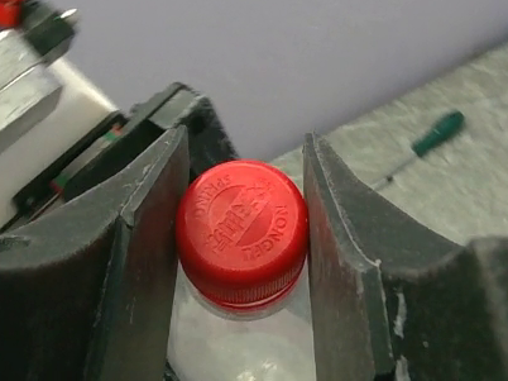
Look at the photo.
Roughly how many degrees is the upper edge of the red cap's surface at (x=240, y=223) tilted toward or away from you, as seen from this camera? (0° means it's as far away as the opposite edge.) Away by 20°
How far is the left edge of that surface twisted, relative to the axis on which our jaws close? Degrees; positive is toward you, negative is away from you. -5
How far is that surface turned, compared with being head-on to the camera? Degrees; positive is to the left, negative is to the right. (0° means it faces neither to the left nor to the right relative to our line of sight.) 8
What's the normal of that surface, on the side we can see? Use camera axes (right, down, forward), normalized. (-0.11, -0.40, -0.91)
